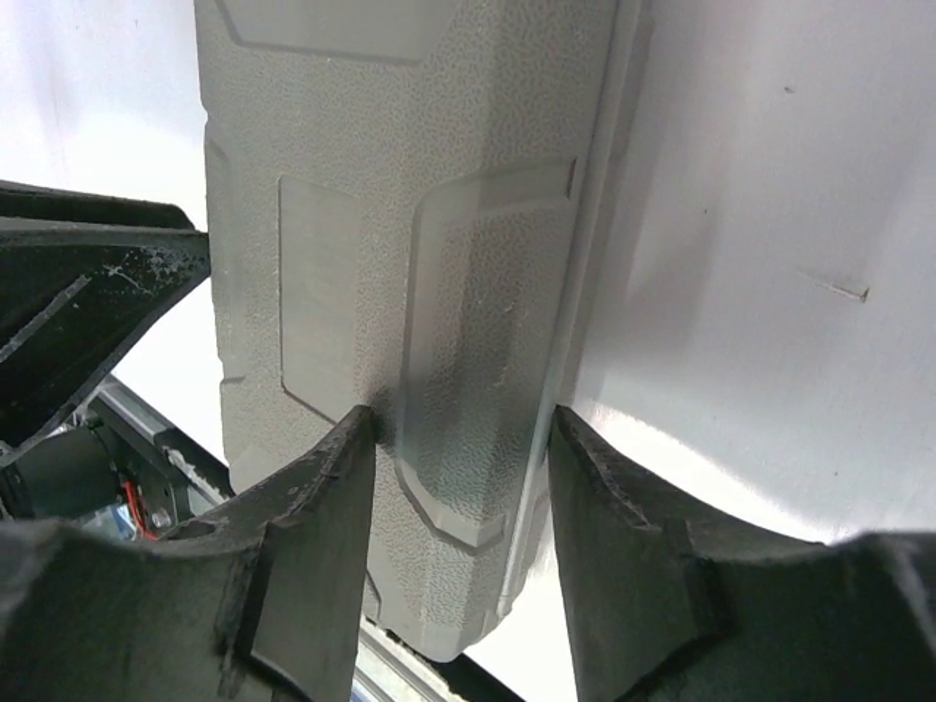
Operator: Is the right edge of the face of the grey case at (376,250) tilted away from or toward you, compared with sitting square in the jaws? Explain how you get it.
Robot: Normal (right, down, forward): [-0.63, 0.21, -0.75]
Line between the fingertips: [1.00, 0.00, 0.00]
Result: toward
